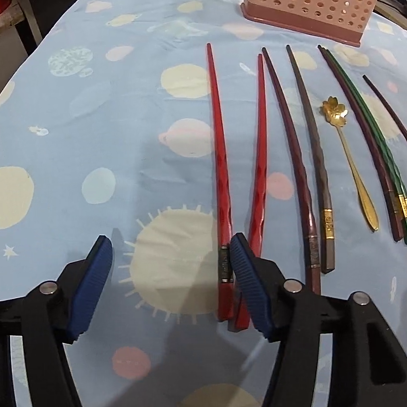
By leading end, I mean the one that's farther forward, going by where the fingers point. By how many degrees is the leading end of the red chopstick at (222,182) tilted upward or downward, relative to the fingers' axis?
Upward by 45°.

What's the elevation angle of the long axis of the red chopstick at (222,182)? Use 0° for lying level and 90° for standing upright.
0°.

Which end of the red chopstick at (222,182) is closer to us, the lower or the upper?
The lower end.

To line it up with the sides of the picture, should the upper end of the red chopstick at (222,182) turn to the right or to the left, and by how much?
Turn it to the right by 3°.

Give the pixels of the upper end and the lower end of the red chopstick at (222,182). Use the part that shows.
(208,43) and (224,320)

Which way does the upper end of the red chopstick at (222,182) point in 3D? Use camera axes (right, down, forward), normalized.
(-0.01, -0.92, 0.40)

